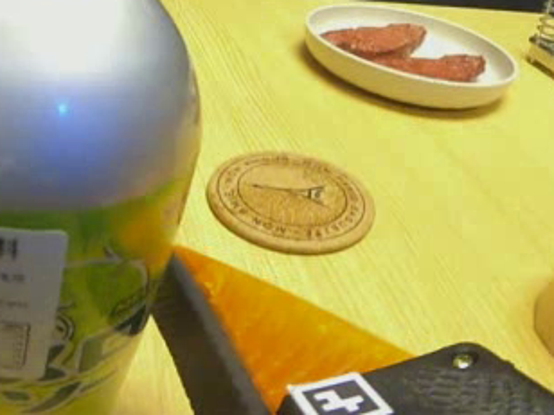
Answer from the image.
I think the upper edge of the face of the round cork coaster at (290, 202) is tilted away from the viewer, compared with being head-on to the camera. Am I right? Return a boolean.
True
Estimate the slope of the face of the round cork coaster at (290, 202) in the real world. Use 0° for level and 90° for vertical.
1°.
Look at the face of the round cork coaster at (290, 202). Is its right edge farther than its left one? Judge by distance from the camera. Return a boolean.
True
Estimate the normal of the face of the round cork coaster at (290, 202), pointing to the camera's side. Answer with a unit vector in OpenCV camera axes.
x=0.25, y=-0.73, z=-0.63
